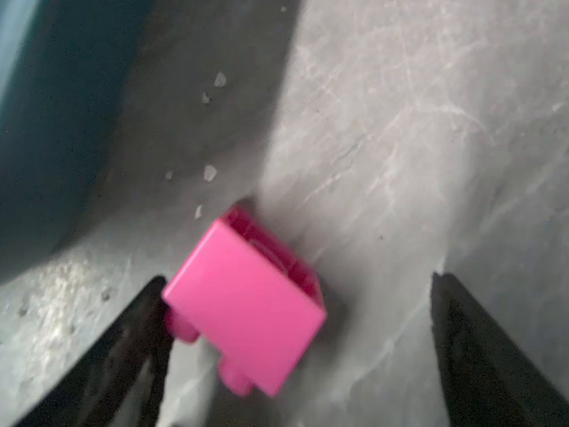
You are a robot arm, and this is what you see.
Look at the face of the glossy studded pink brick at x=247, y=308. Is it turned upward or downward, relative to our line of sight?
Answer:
Down.
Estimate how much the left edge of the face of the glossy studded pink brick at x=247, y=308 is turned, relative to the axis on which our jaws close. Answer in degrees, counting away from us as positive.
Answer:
-3
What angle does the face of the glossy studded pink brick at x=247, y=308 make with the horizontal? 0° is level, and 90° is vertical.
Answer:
1°.
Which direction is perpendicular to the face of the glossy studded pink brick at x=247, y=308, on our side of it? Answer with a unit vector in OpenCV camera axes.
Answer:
[0.03, 0.13, -0.99]
